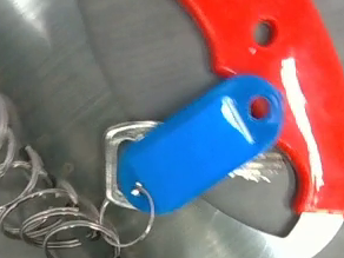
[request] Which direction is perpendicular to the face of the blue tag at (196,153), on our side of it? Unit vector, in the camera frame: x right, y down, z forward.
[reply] x=0.09, y=0.01, z=-1.00
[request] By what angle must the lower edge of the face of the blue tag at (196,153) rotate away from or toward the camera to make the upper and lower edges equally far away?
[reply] turn it toward the camera by 3°
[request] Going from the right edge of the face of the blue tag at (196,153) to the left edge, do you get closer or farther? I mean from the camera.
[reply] closer
